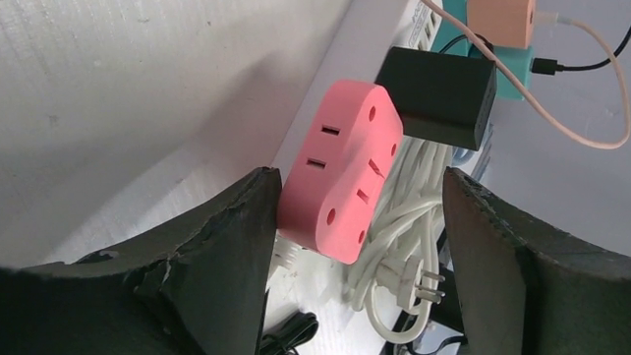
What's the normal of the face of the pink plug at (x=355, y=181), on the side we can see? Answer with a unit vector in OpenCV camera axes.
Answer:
[0.81, 0.26, -0.52]
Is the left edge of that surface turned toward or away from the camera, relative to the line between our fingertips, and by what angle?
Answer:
toward the camera by 61 degrees
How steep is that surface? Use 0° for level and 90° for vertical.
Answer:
4 degrees
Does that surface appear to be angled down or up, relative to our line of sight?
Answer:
down
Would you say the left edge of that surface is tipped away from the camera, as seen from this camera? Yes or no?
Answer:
no
